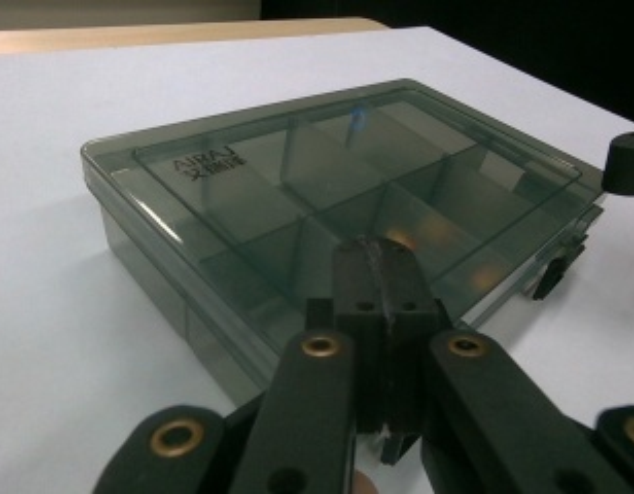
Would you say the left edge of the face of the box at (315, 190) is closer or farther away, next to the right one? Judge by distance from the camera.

closer

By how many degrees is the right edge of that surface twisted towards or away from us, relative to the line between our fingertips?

12° away from us

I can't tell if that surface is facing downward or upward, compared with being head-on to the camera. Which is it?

upward

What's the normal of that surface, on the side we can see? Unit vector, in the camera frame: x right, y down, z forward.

(0.20, -0.75, -0.63)

